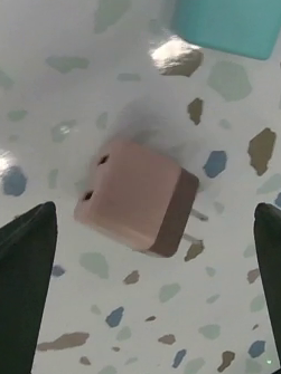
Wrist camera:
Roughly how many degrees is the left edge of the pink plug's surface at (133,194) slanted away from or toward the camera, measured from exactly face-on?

Toward by 1 degree

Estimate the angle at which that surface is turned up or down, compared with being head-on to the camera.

Down by 5 degrees

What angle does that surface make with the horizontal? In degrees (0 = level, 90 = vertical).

25 degrees

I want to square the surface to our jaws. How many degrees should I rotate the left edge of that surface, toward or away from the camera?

Turn it away from the camera by 5 degrees

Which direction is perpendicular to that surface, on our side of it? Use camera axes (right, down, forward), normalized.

(0.04, 0.06, -1.00)

